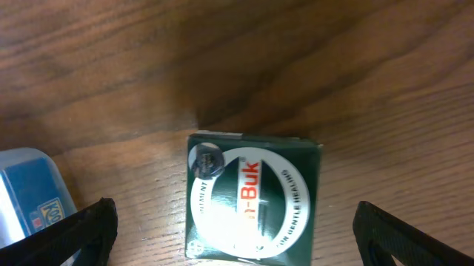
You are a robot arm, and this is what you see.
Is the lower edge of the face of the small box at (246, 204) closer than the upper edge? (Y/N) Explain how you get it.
Normal (right, down, forward): [-0.09, 0.13, -0.99]
Result: N
